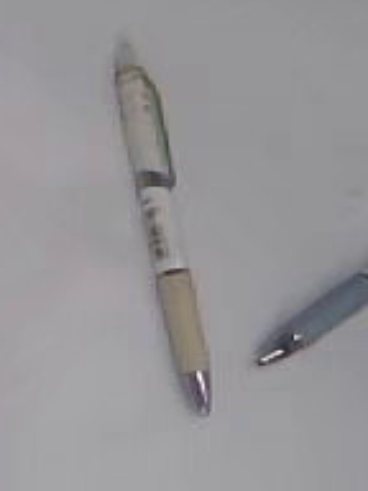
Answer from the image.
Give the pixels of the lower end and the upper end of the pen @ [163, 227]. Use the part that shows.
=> [201, 415] and [125, 38]
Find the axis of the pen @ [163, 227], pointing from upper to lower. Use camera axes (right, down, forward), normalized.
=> (0.19, 0.93, -0.31)
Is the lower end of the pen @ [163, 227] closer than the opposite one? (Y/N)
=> Y
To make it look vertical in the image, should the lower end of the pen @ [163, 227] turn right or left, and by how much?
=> turn it left by 11 degrees
